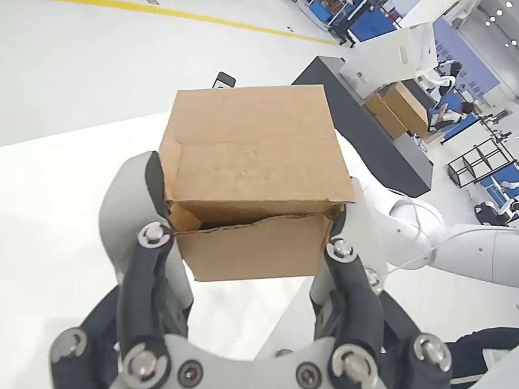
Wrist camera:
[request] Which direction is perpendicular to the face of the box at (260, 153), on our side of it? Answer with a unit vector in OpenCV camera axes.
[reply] [-0.01, -0.56, -0.83]
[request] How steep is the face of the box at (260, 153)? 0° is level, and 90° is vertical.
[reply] 37°
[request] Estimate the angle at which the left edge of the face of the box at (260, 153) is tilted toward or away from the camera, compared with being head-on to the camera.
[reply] 0°
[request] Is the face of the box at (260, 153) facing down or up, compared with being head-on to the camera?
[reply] up
